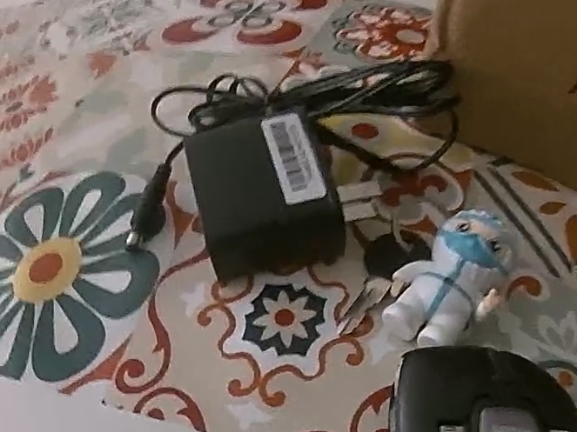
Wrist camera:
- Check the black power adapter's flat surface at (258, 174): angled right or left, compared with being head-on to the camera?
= left
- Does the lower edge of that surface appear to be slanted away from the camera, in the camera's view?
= no
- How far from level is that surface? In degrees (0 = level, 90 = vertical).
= 9°
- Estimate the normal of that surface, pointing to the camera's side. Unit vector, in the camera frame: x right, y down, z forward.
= x=-0.09, y=-0.54, z=-0.84
